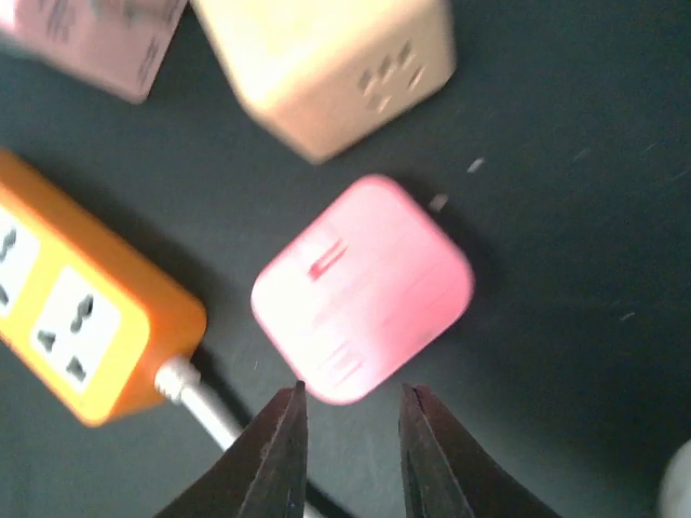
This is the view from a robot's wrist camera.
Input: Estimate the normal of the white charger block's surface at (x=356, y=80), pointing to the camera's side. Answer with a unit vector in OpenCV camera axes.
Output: x=0.41, y=0.89, z=-0.22
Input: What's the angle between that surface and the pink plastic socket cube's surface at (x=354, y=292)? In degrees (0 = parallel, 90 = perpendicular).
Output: 88 degrees
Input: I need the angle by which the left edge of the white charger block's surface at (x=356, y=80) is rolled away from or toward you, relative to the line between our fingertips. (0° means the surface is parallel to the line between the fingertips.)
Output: 24 degrees toward
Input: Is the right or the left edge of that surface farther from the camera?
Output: right
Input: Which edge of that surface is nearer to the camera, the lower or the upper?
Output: upper
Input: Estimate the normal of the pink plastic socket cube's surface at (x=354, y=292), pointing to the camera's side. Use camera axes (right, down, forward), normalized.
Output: x=-0.29, y=-0.07, z=-0.96
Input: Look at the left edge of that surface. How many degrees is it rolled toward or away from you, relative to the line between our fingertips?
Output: 16 degrees away
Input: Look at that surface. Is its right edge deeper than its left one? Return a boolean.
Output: false
